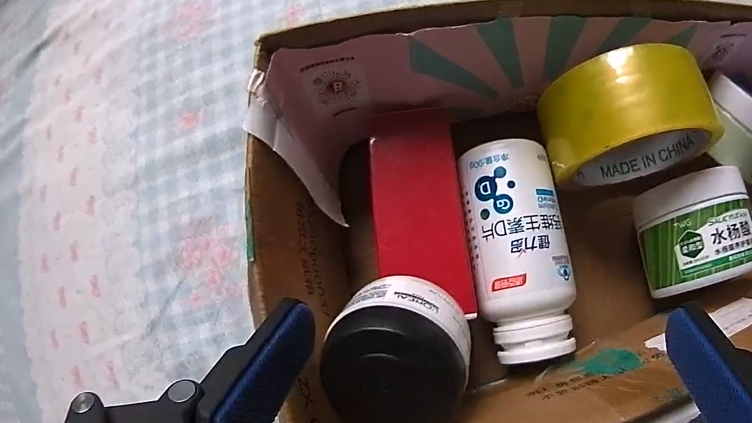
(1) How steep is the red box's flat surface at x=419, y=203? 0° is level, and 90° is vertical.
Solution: 1°
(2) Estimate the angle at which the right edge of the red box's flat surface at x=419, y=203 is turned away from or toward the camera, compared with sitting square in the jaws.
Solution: 6° away from the camera
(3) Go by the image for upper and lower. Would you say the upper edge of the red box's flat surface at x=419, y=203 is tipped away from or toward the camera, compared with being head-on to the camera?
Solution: Away from the camera
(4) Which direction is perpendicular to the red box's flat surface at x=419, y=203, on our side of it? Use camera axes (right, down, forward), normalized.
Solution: (-0.14, -0.26, -0.95)
